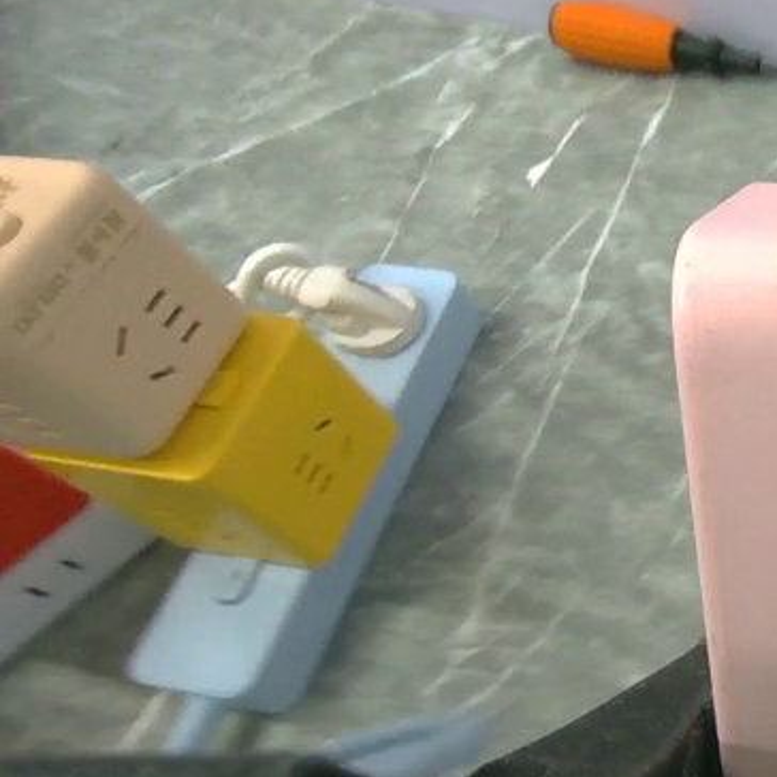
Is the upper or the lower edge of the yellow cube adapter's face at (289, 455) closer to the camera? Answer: the upper edge
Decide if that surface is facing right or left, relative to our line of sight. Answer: right
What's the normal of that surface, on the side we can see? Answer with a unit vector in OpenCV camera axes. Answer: (0.77, 0.16, -0.62)
